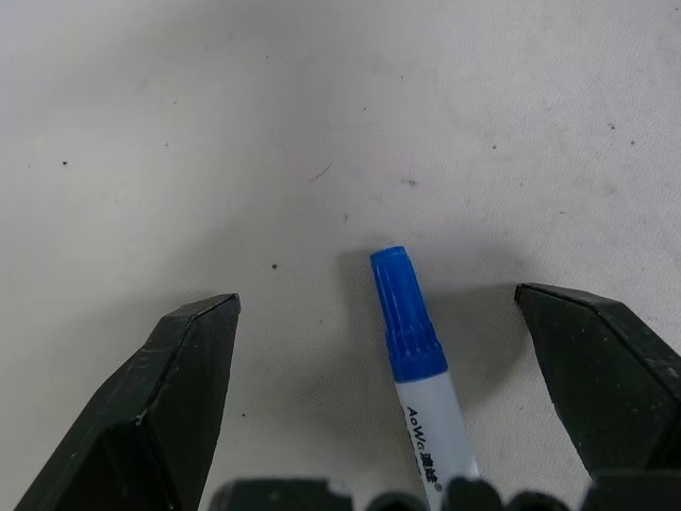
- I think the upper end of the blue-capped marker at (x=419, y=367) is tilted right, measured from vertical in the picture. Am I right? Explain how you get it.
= Ends: upper (x=386, y=248); lower (x=458, y=506)
Result: no
